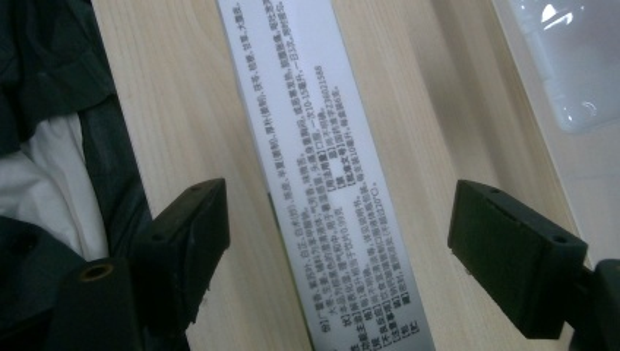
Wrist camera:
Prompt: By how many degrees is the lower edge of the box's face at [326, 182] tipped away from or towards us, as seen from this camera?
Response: 2 degrees towards

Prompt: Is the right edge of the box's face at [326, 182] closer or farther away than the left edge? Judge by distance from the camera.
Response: Farther away

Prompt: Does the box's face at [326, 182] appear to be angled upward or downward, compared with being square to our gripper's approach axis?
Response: Up

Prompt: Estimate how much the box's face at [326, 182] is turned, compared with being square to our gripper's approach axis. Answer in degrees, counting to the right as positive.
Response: 5

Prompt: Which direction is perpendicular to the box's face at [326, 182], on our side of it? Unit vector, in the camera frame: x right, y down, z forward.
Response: (0.09, -0.06, -0.99)

